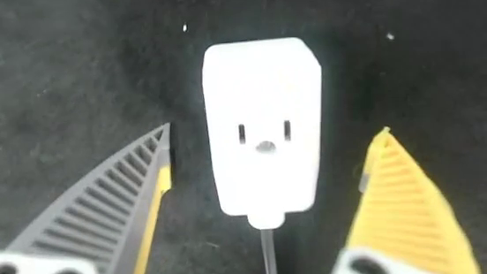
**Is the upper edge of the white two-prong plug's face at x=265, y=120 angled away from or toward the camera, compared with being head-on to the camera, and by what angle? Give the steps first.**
Normal (right, down, forward): (0.08, 0.56, -0.83)
Result: Toward by 32°

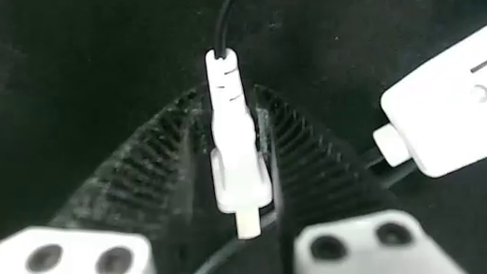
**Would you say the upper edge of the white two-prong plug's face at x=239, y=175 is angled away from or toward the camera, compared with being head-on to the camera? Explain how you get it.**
Normal (right, down, forward): (-0.05, 0.28, -0.96)
Result: Toward

